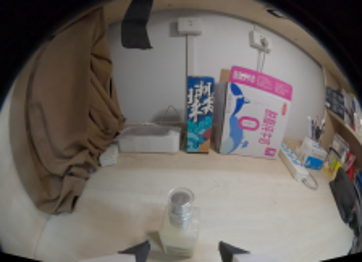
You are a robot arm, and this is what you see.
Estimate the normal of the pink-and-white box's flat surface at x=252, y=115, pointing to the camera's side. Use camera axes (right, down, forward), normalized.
(-0.08, 0.35, -0.93)

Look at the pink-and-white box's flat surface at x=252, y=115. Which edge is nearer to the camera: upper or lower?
upper

